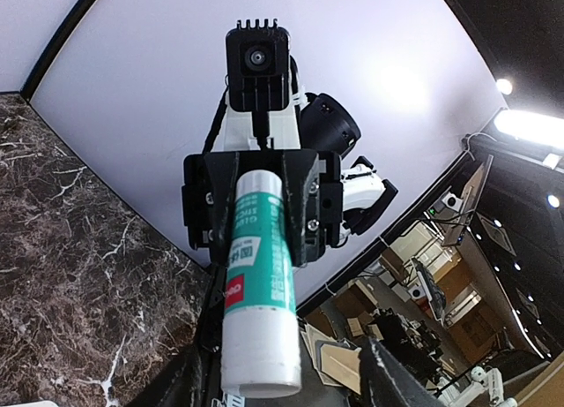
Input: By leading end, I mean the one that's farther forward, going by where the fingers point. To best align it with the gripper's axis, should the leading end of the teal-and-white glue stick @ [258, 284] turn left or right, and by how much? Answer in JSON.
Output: {"turn": "right", "degrees": 3}
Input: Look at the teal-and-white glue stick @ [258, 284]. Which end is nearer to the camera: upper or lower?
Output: lower
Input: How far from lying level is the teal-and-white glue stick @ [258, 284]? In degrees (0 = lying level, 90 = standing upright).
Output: 17 deg
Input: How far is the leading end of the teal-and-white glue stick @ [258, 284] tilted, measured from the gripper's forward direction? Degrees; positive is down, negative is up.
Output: -19
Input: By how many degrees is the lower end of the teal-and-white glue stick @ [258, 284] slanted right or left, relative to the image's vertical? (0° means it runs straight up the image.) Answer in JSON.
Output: {"direction": "right", "degrees": 1}
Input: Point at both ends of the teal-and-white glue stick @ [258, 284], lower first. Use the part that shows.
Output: [262, 398] and [257, 170]
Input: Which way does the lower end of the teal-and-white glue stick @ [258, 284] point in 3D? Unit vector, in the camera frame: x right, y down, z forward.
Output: [0.07, 0.69, -0.72]
